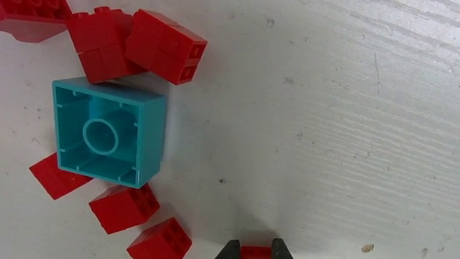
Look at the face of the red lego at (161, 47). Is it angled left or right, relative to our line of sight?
Left

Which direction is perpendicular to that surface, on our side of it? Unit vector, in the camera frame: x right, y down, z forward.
(-0.19, 0.24, -0.95)

